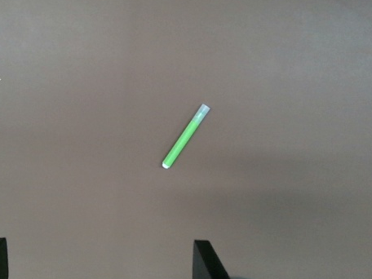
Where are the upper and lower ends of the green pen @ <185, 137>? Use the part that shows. <206, 105> and <163, 167>
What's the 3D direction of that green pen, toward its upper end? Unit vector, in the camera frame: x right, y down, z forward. x=0.56, y=-0.82, z=-0.04
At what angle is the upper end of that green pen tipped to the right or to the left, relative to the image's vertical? To the right by 35°
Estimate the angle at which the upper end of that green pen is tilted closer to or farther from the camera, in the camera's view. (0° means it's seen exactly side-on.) Closer to the camera by 2°
